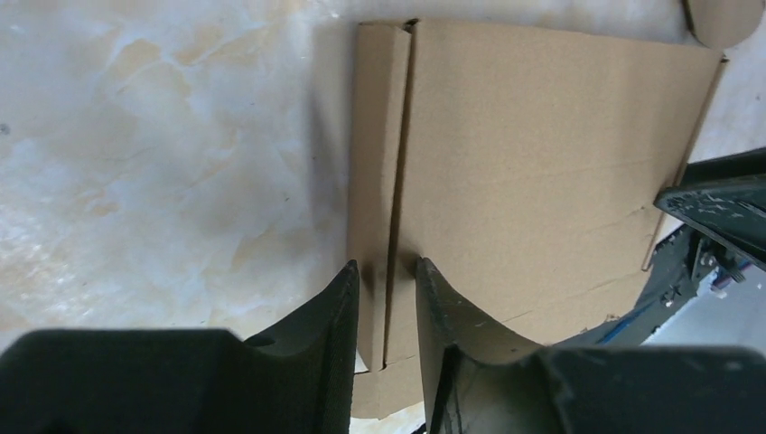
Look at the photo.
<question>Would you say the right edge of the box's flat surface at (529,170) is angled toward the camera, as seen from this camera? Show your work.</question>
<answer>Normal (right, down, forward): [0.47, 0.38, -0.80]
Result: No</answer>
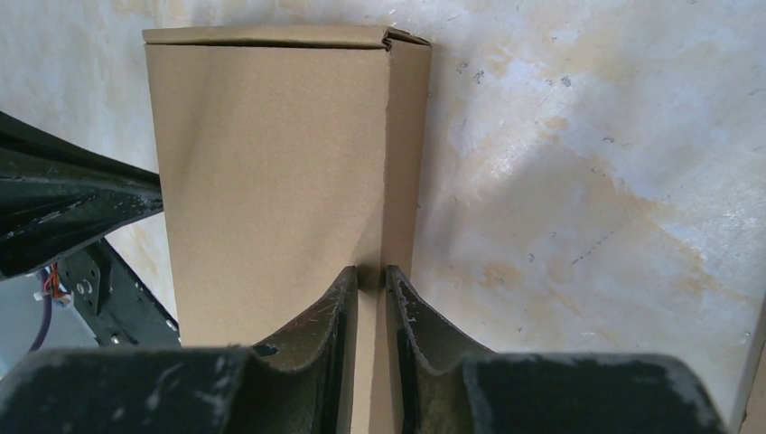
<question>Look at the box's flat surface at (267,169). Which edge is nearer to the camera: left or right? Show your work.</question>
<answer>Normal (right, down, forward): [-0.49, 0.26, -0.83]
Result: Right</answer>
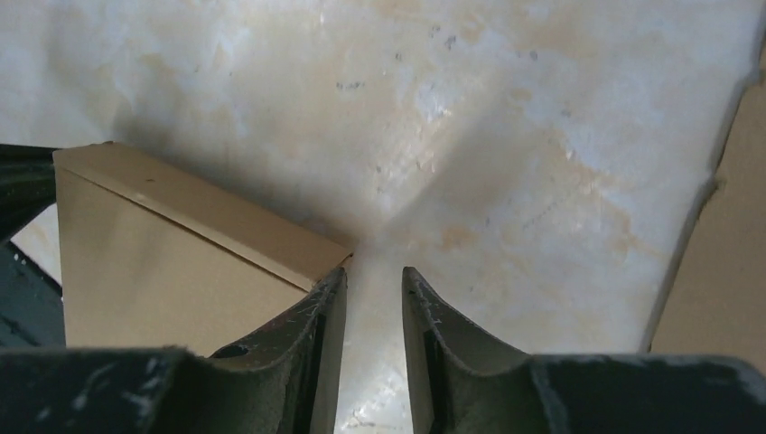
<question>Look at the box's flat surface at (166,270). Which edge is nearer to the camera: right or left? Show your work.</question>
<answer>Normal (right, down, forward): [-0.31, 0.30, -0.90]
Result: Right</answer>
